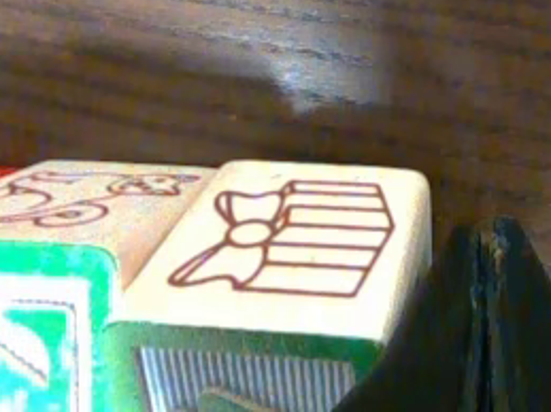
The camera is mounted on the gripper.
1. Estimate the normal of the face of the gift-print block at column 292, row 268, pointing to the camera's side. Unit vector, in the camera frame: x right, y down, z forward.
[-0.07, -0.85, -0.51]
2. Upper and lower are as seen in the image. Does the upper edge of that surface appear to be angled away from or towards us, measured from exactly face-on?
away
